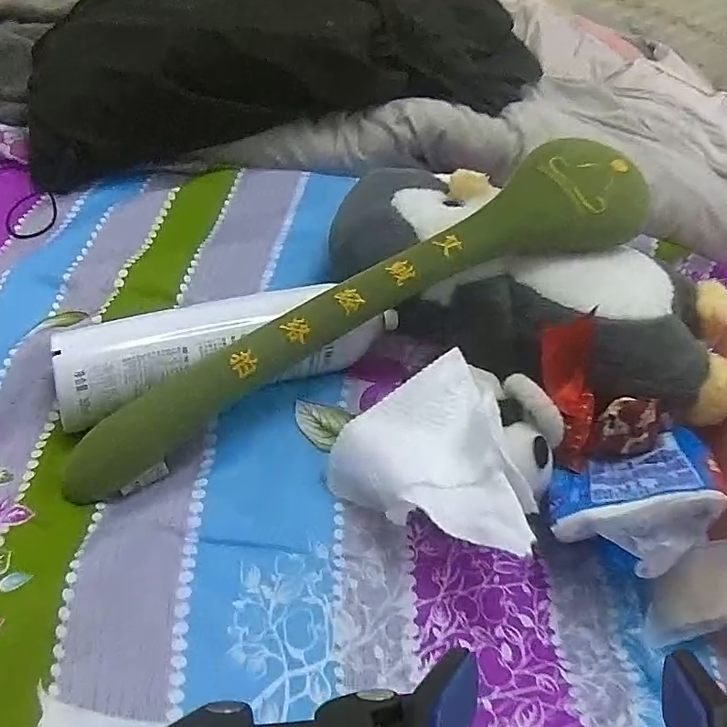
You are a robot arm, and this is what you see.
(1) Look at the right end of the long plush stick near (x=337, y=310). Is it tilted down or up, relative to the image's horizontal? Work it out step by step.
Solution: Ends: right (x=638, y=169); left (x=61, y=490)
Result: up
